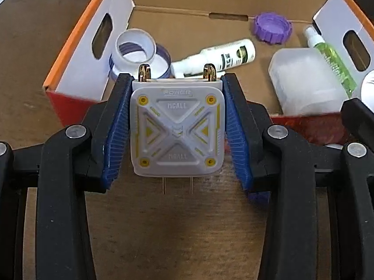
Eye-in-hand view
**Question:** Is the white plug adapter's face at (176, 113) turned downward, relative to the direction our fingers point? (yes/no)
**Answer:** No

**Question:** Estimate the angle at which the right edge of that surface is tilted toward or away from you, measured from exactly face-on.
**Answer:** Away by 2°

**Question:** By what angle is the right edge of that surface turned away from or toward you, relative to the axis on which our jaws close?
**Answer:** Away by 1°

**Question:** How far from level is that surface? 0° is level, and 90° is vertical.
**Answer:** 28°

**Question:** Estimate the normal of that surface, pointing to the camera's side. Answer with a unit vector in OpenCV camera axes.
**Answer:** (0.07, -0.03, -1.00)

